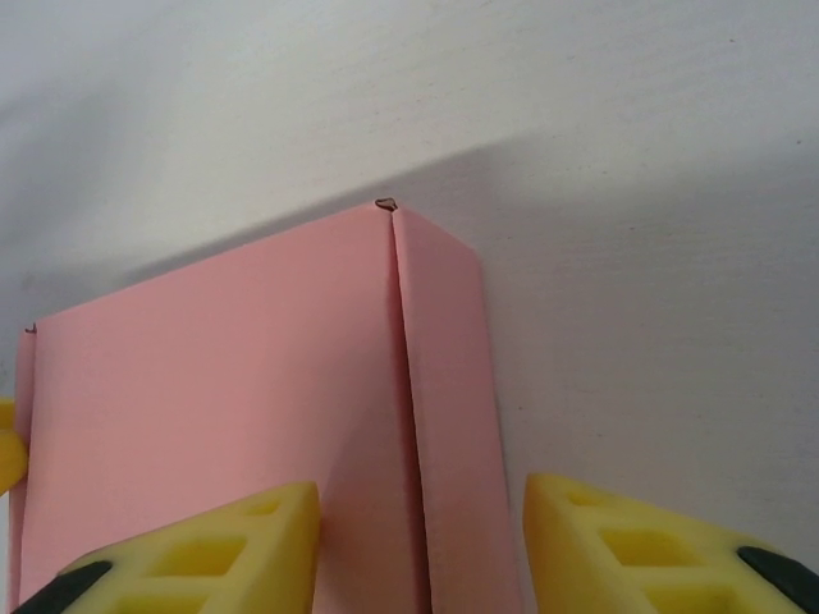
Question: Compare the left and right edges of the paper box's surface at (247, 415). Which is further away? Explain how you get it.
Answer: Normal (right, down, forward): (-0.51, -0.09, -0.86)
Result: the left edge

